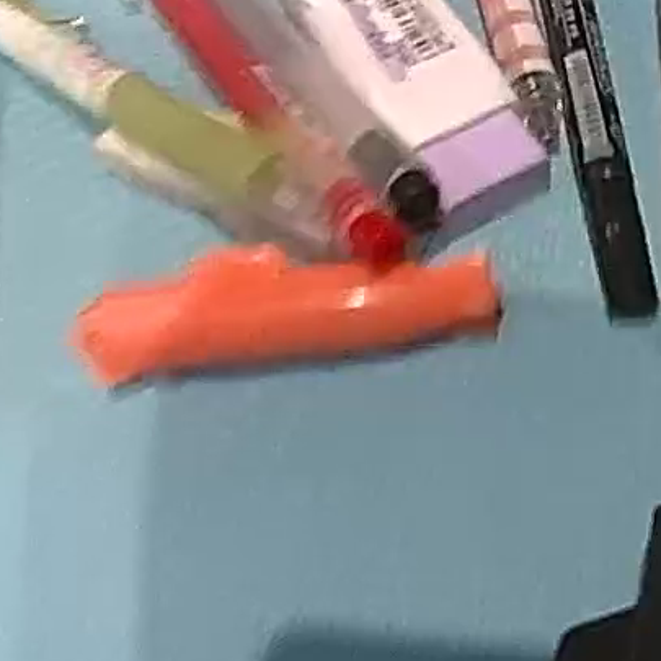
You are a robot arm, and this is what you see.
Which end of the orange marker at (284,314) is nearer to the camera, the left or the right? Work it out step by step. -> Ends: right (500,298); left (71,329)
Axis, left to right (right, down, forward): (0.98, -0.07, -0.16)
Result: the right end
